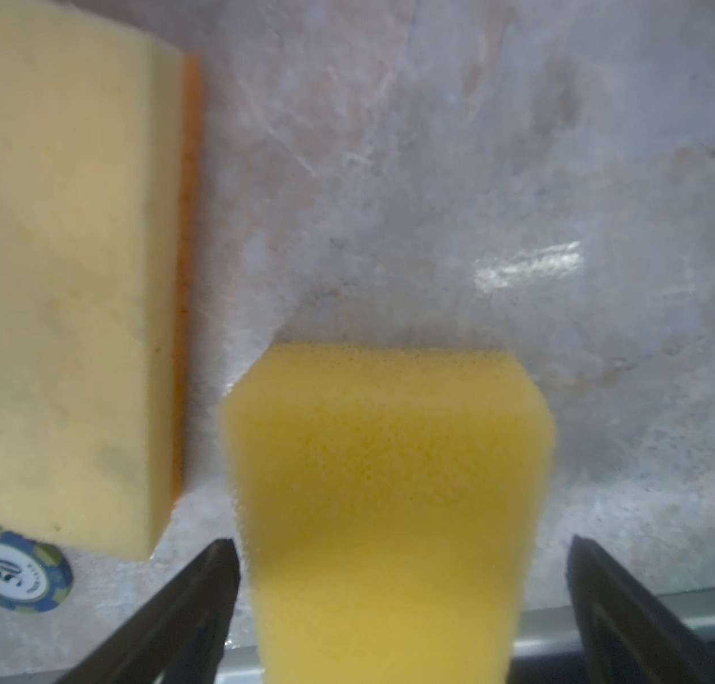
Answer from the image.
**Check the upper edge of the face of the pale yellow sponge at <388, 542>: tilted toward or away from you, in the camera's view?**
Toward me

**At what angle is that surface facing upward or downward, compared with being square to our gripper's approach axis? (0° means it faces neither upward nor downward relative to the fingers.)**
Upward by 4 deg

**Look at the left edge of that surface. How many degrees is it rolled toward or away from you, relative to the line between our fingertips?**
Away from me by 2 deg

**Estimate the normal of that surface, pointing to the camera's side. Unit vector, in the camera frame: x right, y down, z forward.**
(-0.14, 0.39, -0.91)

